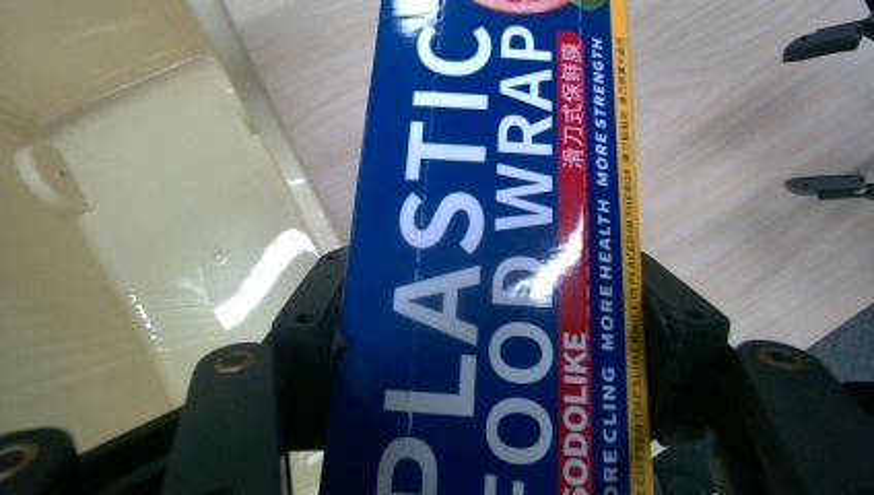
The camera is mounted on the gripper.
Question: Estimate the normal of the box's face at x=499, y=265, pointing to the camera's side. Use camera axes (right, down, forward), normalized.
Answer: x=0.00, y=-0.26, z=-0.96

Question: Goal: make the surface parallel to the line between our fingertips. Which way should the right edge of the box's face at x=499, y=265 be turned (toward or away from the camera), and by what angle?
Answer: 0 degrees

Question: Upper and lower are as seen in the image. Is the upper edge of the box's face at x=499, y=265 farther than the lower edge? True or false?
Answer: true

